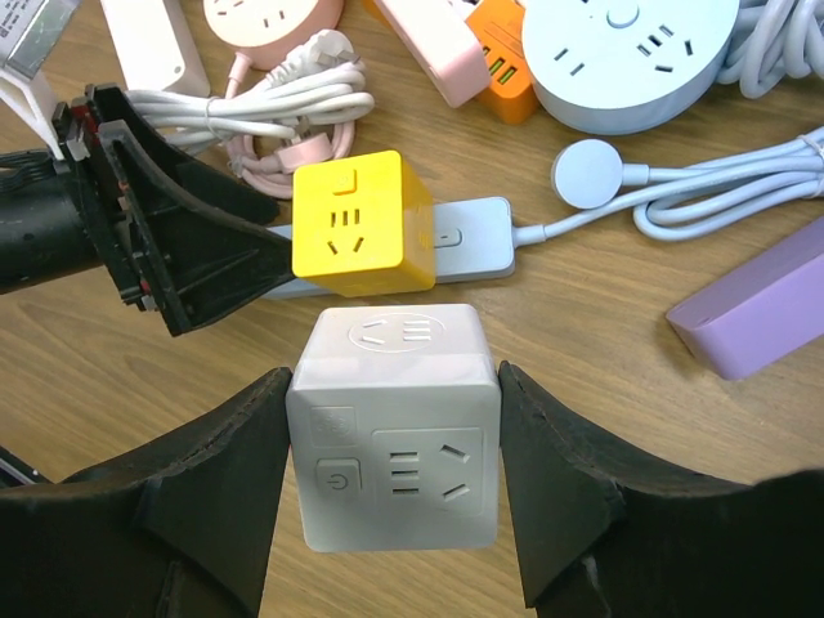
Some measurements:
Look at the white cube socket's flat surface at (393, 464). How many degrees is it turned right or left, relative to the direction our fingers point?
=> 1° left
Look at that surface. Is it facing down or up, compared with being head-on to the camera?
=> down
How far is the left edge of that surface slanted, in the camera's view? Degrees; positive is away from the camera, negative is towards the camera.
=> 4
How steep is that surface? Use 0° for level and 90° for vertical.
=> 30°
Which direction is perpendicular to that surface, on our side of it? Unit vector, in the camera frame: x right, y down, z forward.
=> (-0.02, 0.30, -0.95)
